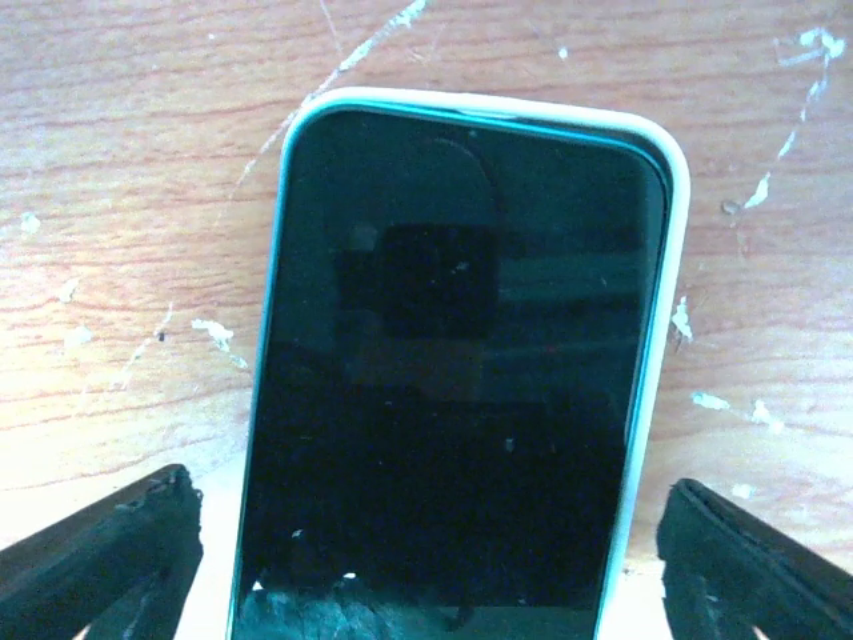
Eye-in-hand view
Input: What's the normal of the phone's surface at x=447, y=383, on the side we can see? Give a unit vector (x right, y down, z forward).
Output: (-0.06, 0.10, -0.99)
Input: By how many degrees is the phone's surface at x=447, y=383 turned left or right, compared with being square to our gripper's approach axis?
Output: 3 degrees left
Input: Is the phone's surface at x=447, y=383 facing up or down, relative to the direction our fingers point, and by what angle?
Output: 22 degrees up
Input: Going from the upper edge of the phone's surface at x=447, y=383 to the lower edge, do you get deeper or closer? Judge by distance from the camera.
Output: Deeper
